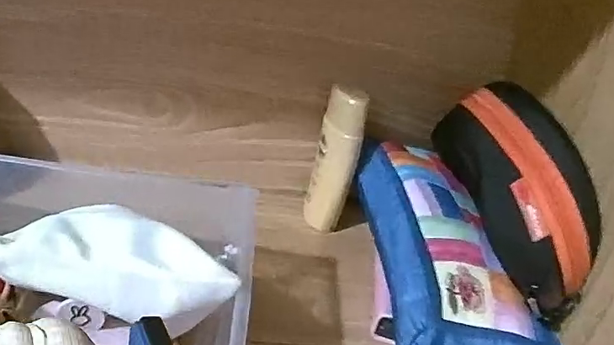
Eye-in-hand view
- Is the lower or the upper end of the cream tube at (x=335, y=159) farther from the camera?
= Lower
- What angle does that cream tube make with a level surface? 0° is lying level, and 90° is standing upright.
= 89 degrees
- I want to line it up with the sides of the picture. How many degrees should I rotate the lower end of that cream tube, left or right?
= Turn it right by 14 degrees
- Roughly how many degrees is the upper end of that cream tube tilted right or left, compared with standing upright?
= Left by 1 degree
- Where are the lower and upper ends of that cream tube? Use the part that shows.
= (x=316, y=230) and (x=350, y=87)
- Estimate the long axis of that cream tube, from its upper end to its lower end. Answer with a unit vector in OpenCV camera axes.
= (-0.21, 0.85, 0.48)
